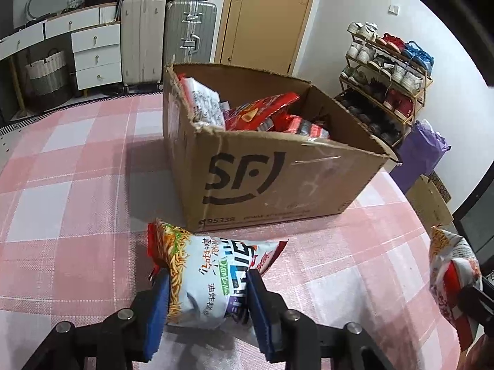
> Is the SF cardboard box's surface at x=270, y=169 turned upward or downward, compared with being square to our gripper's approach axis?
down
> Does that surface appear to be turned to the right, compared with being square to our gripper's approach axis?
yes
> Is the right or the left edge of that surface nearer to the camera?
left
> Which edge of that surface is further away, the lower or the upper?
lower
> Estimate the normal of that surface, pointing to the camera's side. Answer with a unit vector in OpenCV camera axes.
x=0.31, y=0.74, z=-0.59
